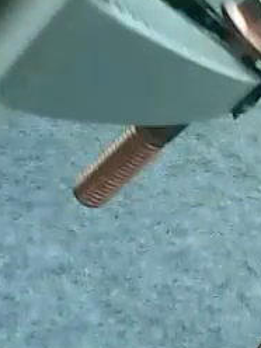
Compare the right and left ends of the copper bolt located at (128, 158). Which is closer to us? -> Right.
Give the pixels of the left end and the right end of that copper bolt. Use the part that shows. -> (79, 201) and (175, 118)
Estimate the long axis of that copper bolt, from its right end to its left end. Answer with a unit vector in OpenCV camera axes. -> [-0.65, 0.61, 0.44]
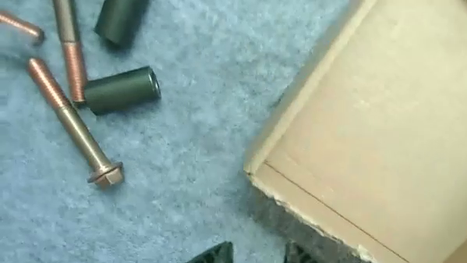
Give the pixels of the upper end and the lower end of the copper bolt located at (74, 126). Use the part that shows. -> (30, 58) and (114, 185)
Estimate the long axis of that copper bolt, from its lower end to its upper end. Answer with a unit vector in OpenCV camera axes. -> [-0.51, -0.86, 0.03]
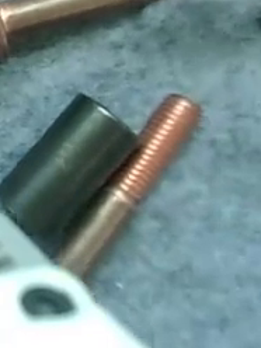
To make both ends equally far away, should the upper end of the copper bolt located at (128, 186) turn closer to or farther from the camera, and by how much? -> Turn it 2° closer to the camera.
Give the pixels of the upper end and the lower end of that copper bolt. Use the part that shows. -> (188, 99) and (69, 272)
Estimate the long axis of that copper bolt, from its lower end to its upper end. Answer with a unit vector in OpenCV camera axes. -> [0.56, -0.83, 0.05]
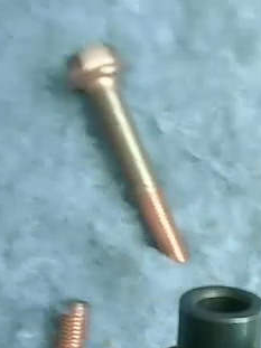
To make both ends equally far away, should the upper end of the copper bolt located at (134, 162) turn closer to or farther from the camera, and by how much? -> Turn it 7° farther from the camera.
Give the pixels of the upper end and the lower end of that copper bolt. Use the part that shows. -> (85, 47) and (177, 264)
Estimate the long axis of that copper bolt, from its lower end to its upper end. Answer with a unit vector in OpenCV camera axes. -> [-0.38, -0.92, -0.13]
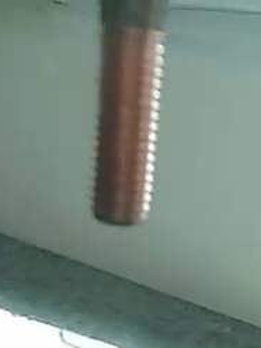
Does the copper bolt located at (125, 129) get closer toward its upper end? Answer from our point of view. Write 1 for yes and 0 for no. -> 1
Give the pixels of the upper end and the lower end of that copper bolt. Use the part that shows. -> (133, 25) and (117, 224)
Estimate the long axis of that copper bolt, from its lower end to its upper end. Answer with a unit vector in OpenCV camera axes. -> [0.10, -0.98, -0.20]
